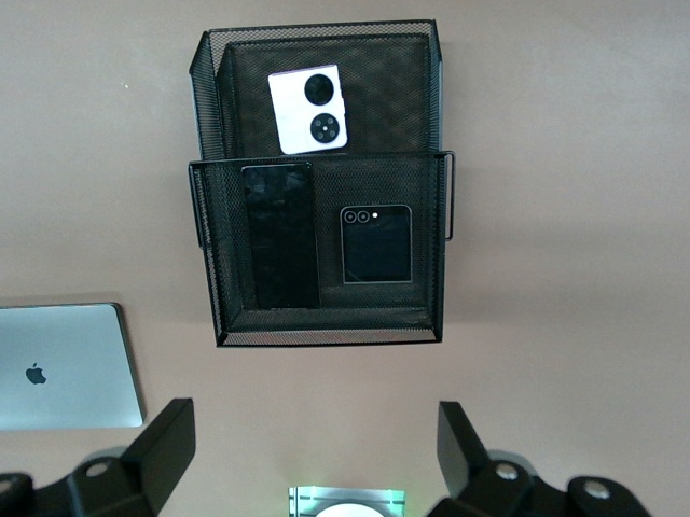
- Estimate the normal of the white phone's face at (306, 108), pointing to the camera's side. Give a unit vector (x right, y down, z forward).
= x=0.00, y=0.43, z=-0.90
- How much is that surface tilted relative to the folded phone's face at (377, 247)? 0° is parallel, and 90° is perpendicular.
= 9 deg
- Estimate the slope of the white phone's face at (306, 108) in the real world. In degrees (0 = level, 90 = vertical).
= 9 deg
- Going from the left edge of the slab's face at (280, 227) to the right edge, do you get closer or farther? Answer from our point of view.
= Closer
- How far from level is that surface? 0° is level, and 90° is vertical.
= 5 deg
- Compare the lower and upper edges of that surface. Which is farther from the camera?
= The lower edge
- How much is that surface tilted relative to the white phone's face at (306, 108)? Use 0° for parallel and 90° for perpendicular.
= 6 deg
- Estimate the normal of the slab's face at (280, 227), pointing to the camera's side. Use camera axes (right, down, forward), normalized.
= x=-0.07, y=0.36, z=-0.93
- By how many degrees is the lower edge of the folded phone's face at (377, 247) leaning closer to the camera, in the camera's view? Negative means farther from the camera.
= -17
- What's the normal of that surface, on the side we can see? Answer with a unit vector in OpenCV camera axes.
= x=-0.12, y=0.32, z=-0.94
